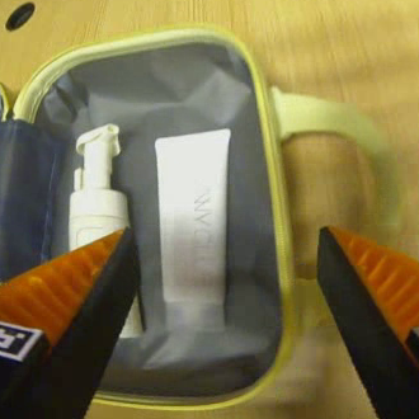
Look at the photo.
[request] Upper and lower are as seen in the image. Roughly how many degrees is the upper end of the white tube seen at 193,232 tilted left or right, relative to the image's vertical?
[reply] Left by 1 deg
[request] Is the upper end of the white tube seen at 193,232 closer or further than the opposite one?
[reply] Further
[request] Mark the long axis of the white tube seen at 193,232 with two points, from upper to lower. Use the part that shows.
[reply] 192,130 and 196,333
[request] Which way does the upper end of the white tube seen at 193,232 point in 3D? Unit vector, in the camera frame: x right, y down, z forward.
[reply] x=-0.02, y=-0.97, z=0.22
